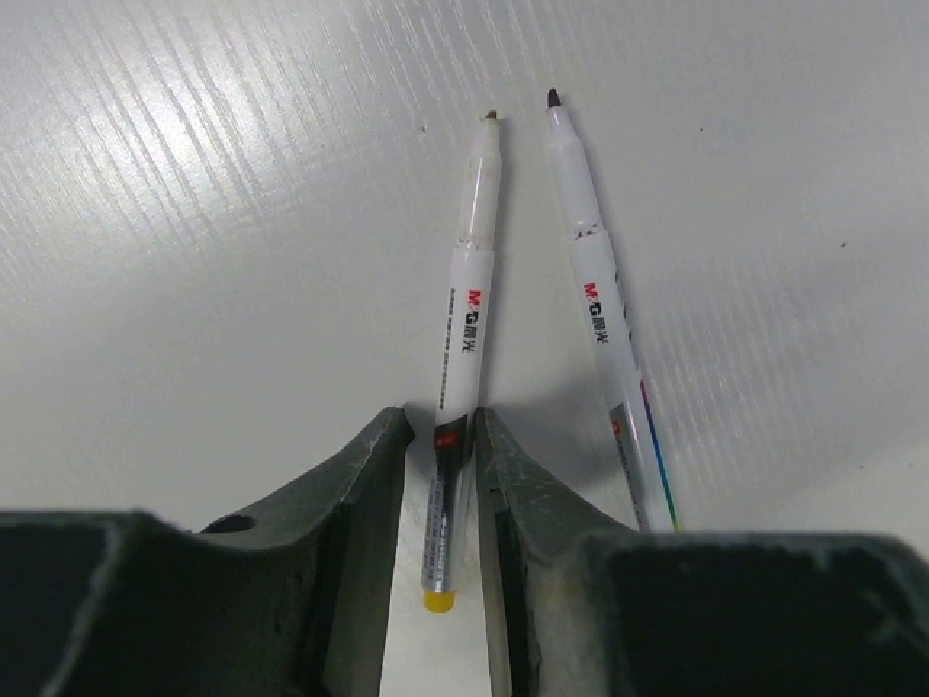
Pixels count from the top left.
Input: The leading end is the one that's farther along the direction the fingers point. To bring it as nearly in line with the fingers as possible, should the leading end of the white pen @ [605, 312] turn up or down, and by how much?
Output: Turn it 54 degrees down.
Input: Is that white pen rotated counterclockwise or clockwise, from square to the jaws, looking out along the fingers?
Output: Counterclockwise.
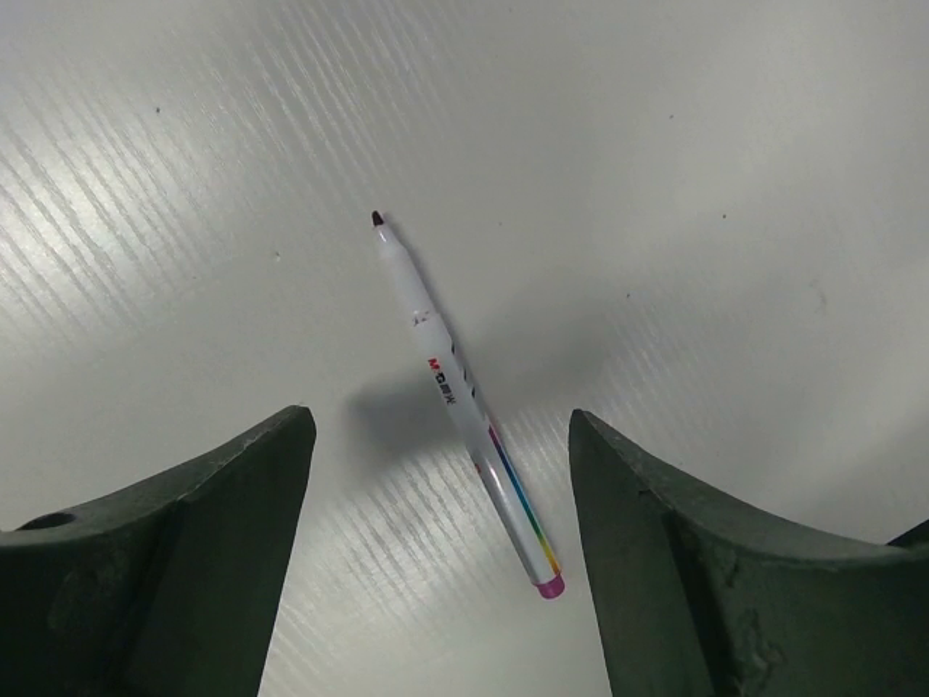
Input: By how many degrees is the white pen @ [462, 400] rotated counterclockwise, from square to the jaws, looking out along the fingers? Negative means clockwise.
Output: 29
